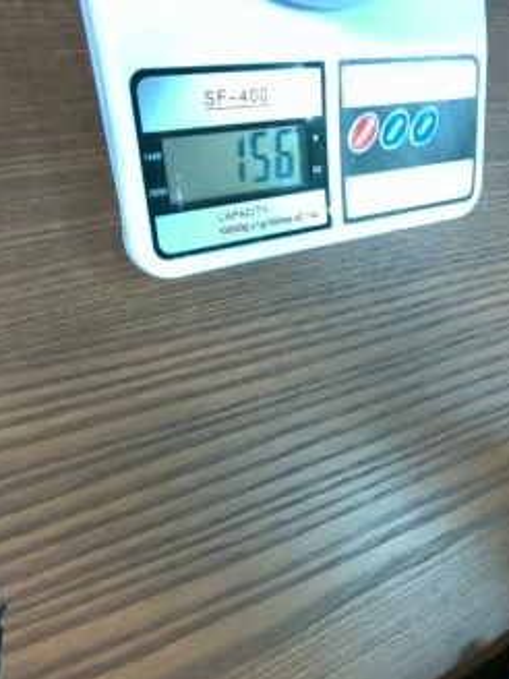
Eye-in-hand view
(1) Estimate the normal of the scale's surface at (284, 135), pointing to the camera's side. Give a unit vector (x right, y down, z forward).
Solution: [0.49, 0.27, -0.83]
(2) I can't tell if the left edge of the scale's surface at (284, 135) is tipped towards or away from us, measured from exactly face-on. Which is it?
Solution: Towards
